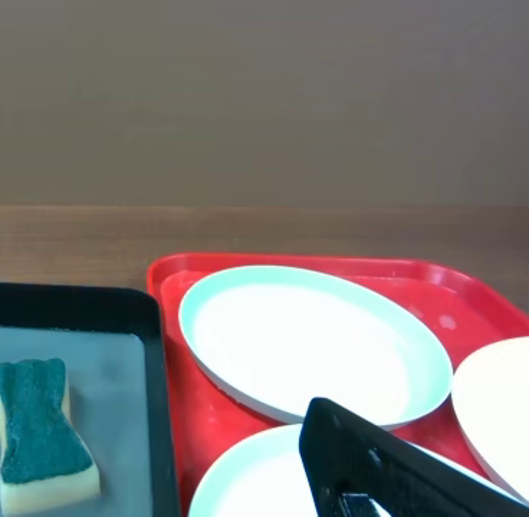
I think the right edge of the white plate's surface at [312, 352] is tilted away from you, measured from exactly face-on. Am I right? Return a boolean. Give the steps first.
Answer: Normal (right, down, forward): (0.17, -0.86, -0.48)
Result: True
